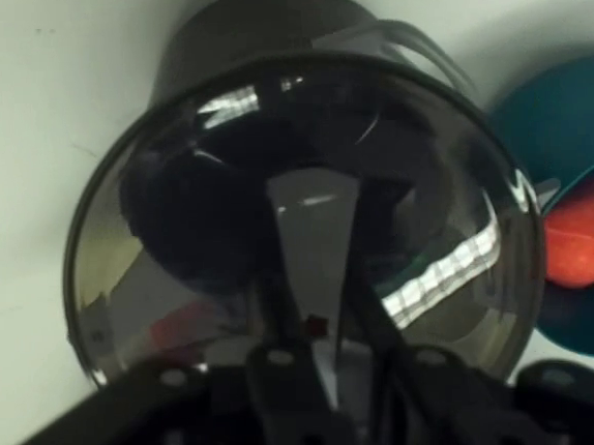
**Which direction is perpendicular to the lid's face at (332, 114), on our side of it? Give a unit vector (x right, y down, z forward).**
x=0.12, y=0.31, z=-0.94

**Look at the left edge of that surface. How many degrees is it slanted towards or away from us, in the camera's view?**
towards us by 10 deg

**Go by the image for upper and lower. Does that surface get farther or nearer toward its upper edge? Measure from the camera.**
nearer

